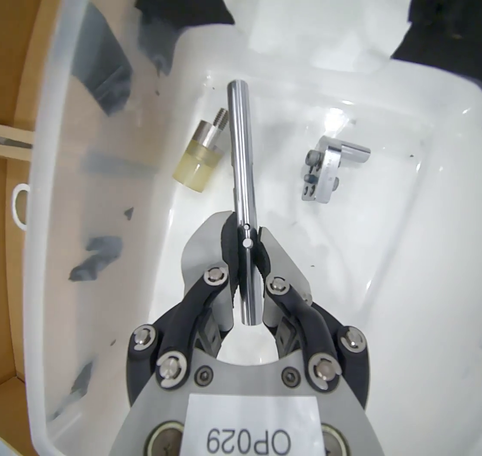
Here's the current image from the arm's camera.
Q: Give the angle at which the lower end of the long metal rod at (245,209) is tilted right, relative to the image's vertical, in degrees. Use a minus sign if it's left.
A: 3
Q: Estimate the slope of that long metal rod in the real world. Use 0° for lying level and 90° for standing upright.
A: 2 degrees.
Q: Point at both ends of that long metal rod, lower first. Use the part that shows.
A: (251,325) and (237,80)
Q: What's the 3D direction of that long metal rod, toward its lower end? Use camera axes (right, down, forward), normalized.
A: x=0.06, y=1.00, z=0.06
